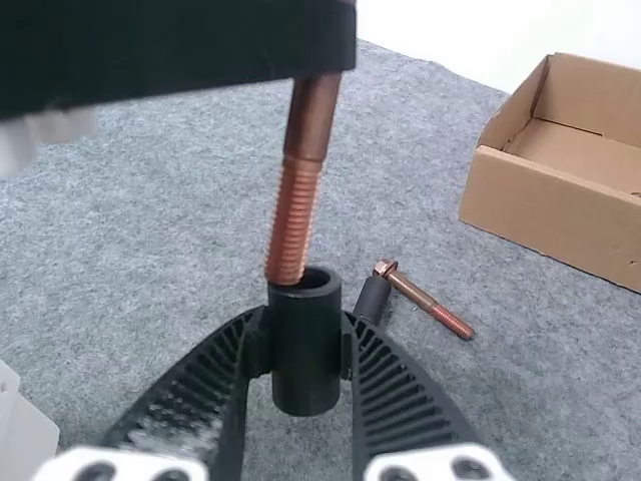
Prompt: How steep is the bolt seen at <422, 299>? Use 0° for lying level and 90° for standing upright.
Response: 5 degrees.

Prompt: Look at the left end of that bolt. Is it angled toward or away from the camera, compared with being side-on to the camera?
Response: Away from the camera.

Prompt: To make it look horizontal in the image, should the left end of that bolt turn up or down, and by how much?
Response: Turn it 38 degrees down.

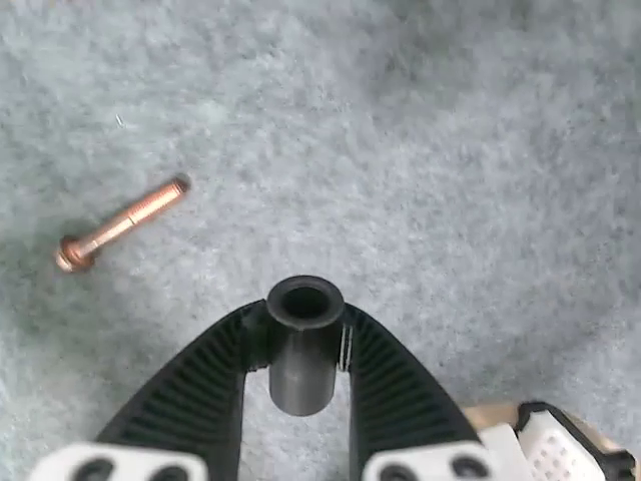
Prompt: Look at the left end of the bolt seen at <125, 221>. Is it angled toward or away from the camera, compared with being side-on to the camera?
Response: Away from the camera.

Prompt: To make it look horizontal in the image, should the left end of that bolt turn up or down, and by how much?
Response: Turn it 33 degrees up.

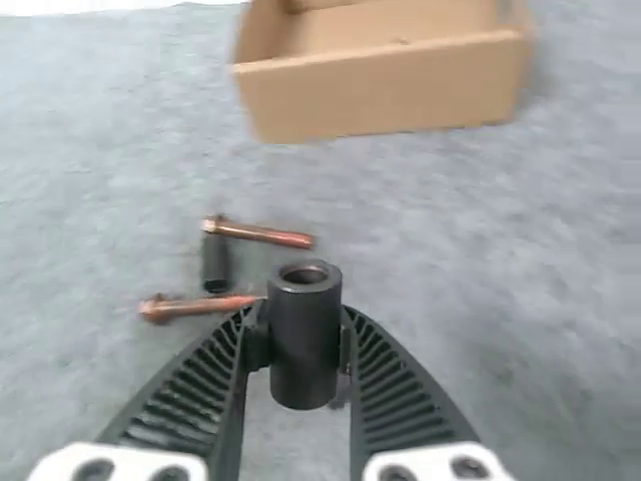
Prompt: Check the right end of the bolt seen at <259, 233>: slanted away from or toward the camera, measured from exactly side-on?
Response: Toward the camera.

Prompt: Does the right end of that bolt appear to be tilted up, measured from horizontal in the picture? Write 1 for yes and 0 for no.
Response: 0

